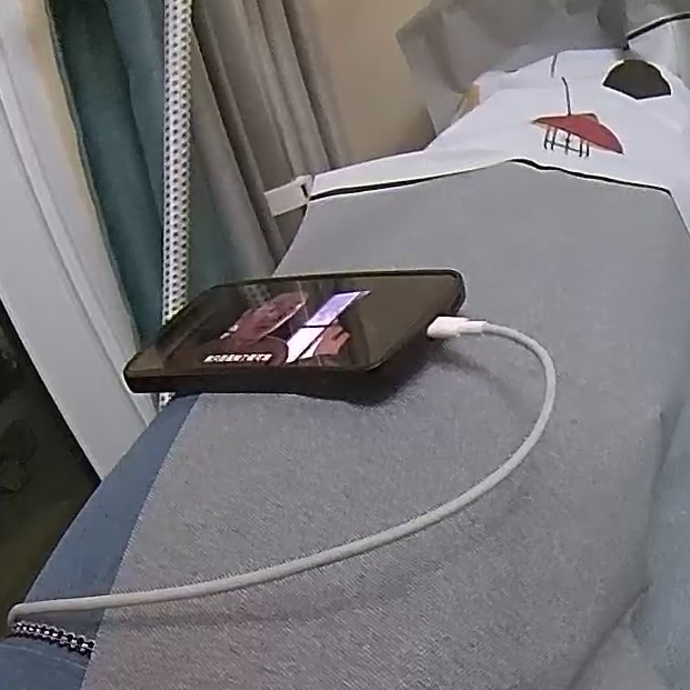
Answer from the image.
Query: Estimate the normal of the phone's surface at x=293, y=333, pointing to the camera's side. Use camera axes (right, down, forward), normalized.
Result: (-0.31, -0.83, -0.46)
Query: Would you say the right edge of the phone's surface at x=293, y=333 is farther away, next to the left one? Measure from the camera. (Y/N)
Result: N
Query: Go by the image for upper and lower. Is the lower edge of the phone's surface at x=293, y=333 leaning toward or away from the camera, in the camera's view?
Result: toward
